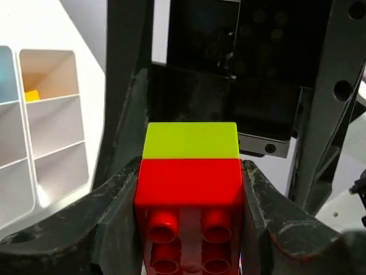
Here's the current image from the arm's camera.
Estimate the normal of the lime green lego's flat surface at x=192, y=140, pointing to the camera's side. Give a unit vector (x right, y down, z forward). (-0.05, -0.79, -0.61)
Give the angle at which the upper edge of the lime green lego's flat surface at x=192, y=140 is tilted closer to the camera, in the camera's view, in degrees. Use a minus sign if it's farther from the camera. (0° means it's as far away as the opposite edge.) -52
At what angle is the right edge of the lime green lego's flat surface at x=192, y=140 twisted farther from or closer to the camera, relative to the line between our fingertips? 0 degrees
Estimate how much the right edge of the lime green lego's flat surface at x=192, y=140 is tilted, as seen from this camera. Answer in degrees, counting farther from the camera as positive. -3
